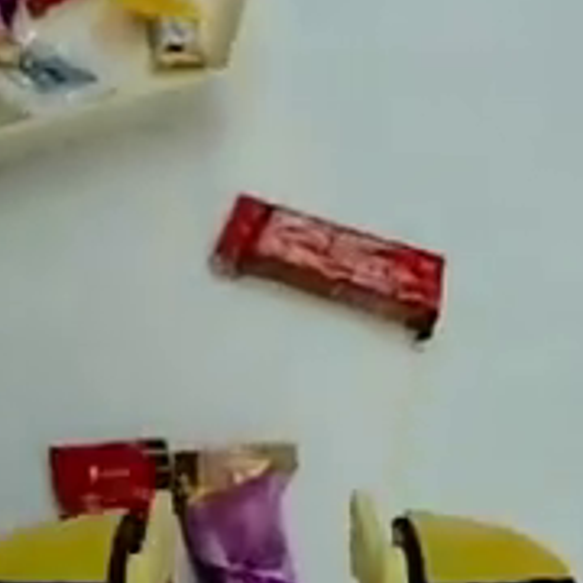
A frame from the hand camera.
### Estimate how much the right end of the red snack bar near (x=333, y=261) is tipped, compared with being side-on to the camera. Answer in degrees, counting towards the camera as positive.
7

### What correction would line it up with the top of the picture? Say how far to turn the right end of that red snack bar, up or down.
Turn it up by 18°.

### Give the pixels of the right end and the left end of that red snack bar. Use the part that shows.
(x=443, y=296) and (x=222, y=225)

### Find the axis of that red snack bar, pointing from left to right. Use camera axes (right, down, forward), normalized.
x=0.94, y=0.32, z=-0.16

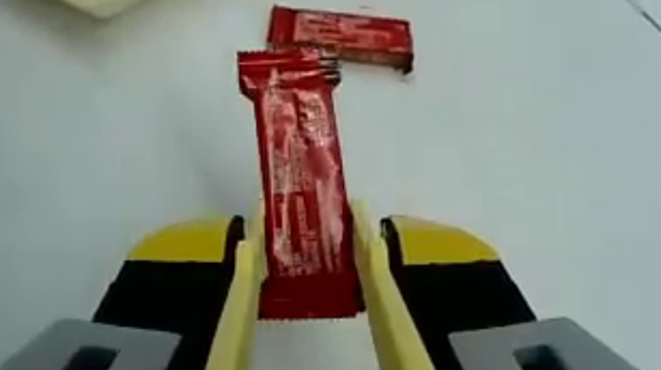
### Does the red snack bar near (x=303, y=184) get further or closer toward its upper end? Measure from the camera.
Further.

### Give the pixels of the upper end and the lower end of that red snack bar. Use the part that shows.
(x=286, y=47) and (x=322, y=319)

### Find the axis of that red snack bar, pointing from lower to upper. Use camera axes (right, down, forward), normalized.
x=-0.15, y=-0.92, z=0.35

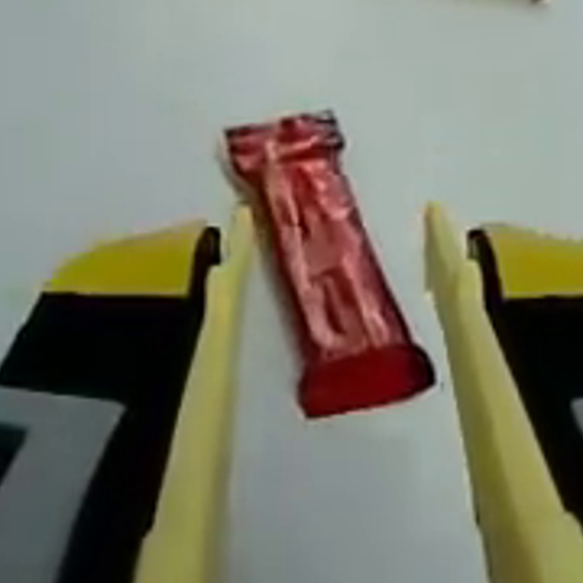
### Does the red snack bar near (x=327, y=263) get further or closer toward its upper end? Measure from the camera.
Further.

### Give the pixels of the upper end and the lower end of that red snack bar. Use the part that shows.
(x=282, y=116) and (x=376, y=406)

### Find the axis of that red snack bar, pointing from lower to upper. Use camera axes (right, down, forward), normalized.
x=-0.25, y=-0.92, z=0.28

